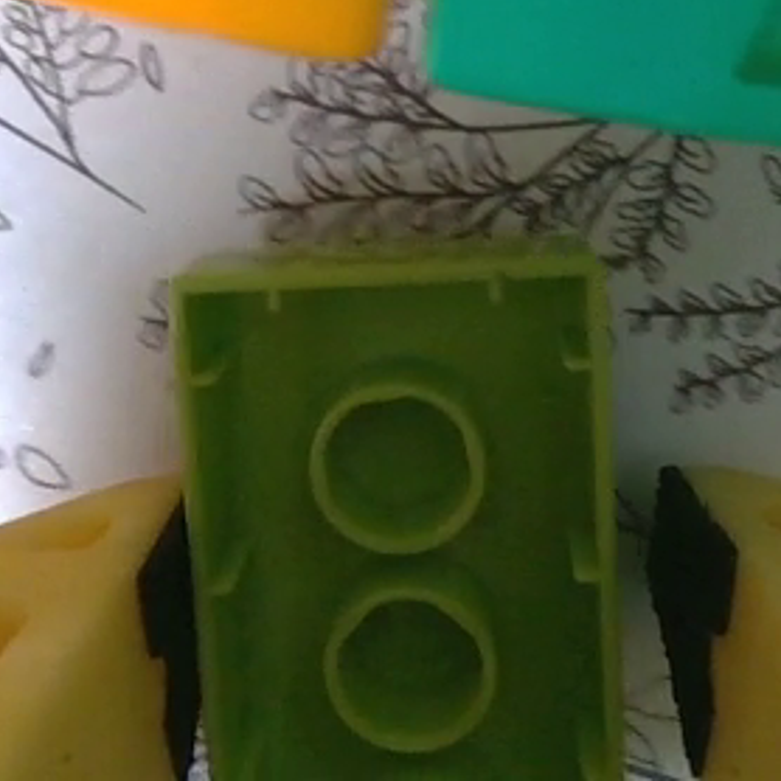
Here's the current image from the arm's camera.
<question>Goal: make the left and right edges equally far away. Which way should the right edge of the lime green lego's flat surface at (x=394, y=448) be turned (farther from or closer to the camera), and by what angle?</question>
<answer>turn it 4 degrees farther from the camera</answer>
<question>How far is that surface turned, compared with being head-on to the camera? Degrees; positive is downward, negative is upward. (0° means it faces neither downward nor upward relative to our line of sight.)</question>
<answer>21</answer>
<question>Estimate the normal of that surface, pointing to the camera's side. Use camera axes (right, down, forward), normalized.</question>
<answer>x=-0.07, y=0.31, z=-0.95</answer>
